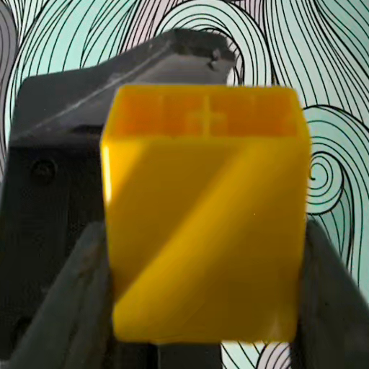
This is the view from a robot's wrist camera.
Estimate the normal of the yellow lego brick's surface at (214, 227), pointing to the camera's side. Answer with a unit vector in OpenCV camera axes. x=-0.09, y=0.53, z=-0.84
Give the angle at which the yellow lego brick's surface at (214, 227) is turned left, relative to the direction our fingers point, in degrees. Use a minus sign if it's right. 4
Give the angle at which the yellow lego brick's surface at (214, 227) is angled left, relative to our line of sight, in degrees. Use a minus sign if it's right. 2
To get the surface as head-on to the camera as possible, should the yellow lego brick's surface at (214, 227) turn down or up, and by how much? turn it up by 36 degrees
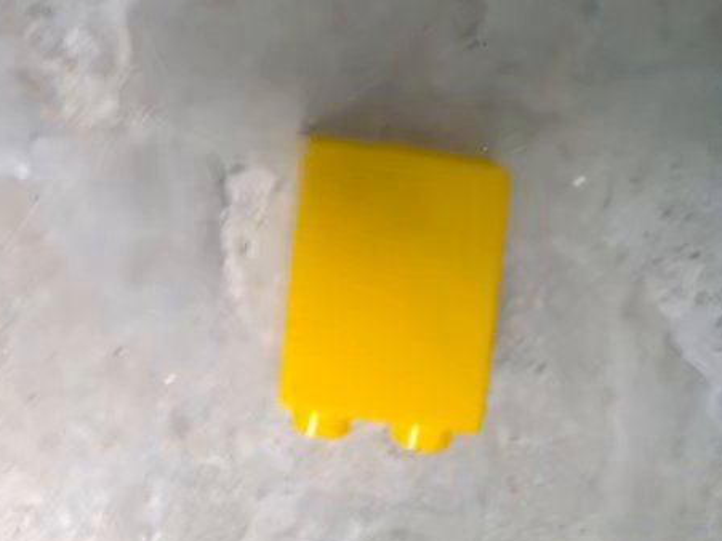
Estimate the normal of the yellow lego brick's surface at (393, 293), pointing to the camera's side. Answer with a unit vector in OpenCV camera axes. x=0.17, y=0.21, z=-0.96
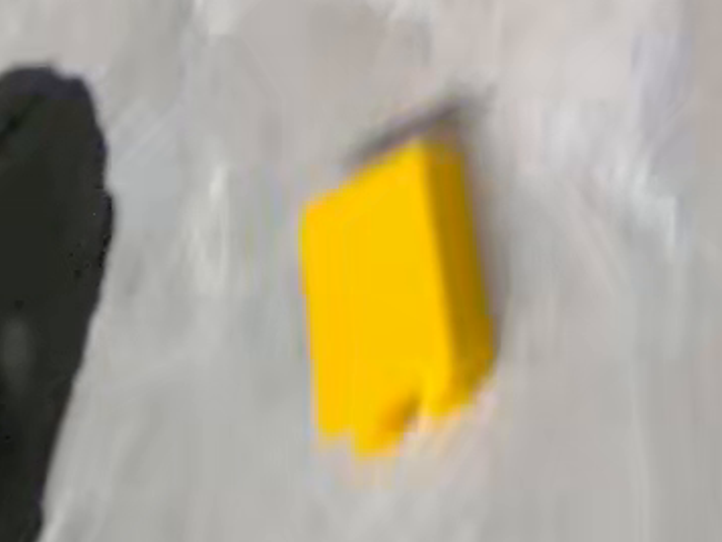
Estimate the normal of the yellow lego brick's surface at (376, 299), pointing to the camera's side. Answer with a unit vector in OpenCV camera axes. x=-0.60, y=-0.06, z=-0.80
